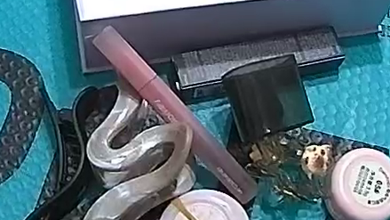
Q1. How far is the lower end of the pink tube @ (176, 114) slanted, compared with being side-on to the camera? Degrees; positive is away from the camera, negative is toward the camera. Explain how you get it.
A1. Ends: lower (254, 196); upper (98, 32)
Axis, upper to lower (right, down, forward): (0.69, 0.72, 0.11)
Result: 6

